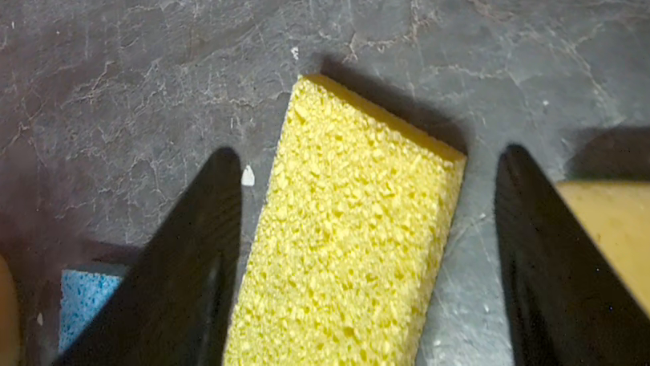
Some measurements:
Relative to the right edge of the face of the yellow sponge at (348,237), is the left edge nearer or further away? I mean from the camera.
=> further away
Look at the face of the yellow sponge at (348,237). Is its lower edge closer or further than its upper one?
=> further
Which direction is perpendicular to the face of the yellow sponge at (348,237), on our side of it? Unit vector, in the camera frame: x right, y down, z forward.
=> x=-0.63, y=0.18, z=-0.76
